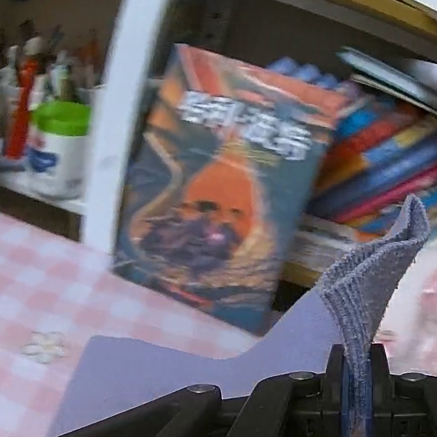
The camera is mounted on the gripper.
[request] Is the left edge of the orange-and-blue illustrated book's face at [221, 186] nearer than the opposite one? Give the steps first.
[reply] Normal (right, down, forward): x=-0.31, y=0.14, z=-0.94
Result: no
